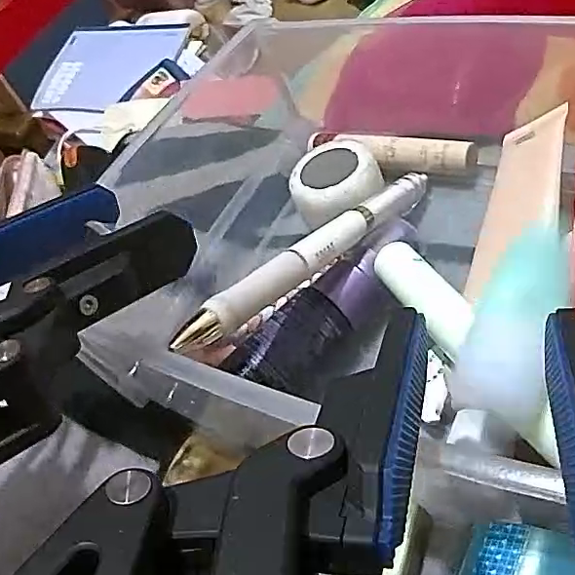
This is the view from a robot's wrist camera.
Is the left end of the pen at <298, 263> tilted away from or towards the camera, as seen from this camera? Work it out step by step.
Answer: Ends: left <171, 350>; right <427, 177>
Axis, right to left (right, down, forward): [-0.62, 0.43, -0.66]
Result: Towards the camera
